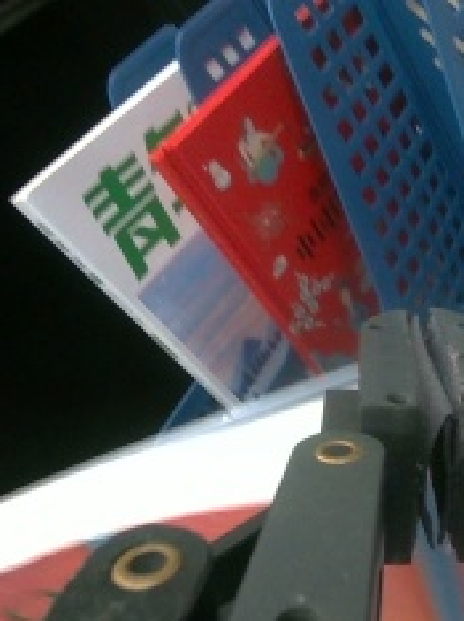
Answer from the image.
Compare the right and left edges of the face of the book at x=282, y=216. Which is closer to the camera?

Left.

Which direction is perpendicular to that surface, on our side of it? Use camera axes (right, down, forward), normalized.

x=0.60, y=0.12, z=-0.79

